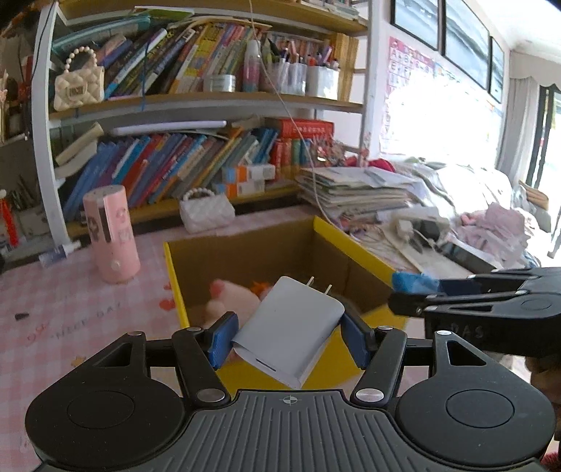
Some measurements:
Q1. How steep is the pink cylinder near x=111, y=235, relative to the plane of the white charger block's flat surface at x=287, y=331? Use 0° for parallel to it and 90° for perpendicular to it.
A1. 68 degrees

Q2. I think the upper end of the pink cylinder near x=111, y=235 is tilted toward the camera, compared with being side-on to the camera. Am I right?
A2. yes

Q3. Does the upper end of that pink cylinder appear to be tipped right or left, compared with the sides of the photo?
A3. left

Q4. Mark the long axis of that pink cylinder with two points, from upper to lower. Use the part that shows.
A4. x=103, y=186 and x=122, y=282

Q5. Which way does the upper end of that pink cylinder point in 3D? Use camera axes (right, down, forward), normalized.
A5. [0.07, -0.91, -0.41]

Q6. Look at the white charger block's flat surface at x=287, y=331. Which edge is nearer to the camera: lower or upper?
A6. lower

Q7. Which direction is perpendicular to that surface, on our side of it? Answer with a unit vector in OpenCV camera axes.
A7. [-0.06, -0.70, -0.71]

